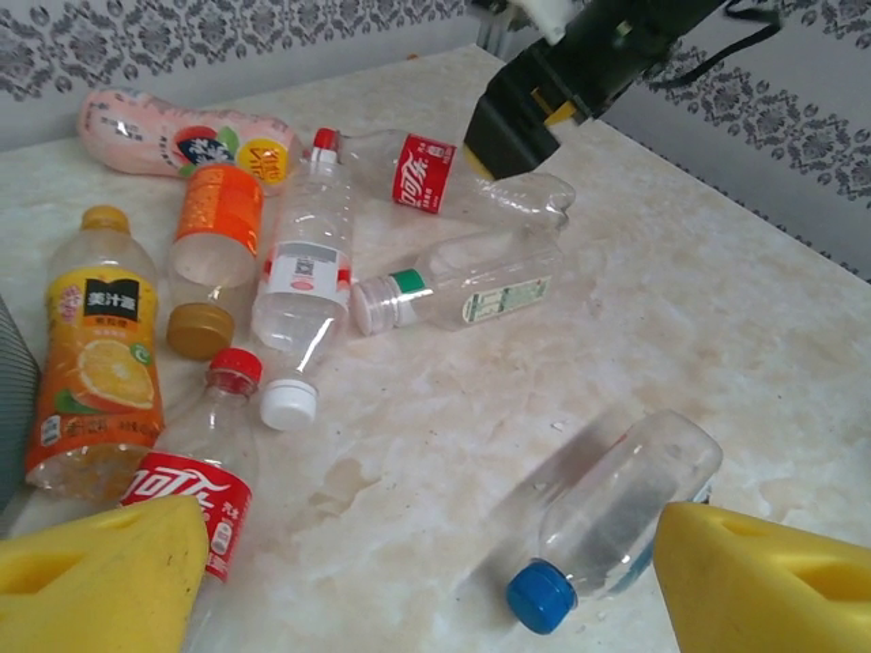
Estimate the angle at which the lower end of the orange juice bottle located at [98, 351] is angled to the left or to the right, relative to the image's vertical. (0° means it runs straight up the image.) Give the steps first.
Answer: Ends: lower [87, 501]; upper [109, 206]
Result: 4 degrees to the left
